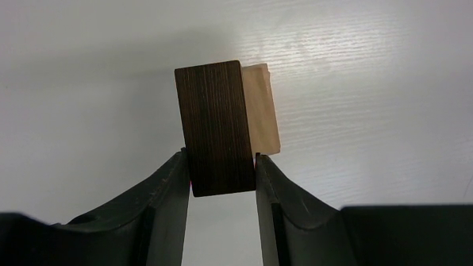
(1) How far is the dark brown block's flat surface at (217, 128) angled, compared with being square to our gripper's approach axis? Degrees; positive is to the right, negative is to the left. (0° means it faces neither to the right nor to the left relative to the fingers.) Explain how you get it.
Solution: Normal (right, down, forward): (-0.07, 0.21, -0.98)
Fingers: (-0.01, -0.79, 0.61)
Result: -5
